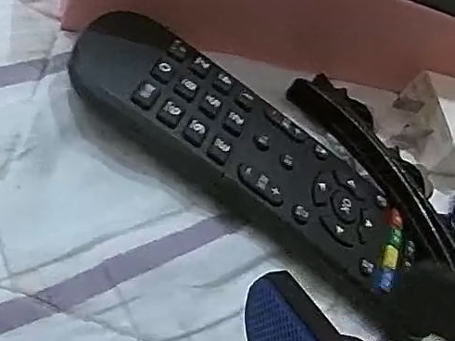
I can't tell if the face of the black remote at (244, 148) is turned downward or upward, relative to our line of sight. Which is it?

Upward

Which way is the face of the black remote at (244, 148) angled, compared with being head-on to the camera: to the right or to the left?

To the right

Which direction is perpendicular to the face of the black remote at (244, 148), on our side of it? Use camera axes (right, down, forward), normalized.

[0.49, -0.48, -0.73]

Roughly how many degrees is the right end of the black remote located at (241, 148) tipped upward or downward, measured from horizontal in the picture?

Downward by 36 degrees

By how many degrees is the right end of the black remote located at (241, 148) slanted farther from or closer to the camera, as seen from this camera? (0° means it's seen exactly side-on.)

Farther from the camera by 11 degrees

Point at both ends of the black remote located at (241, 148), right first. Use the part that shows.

(395, 266) and (79, 36)

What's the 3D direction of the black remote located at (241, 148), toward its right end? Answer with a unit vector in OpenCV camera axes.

[0.80, 0.57, 0.18]

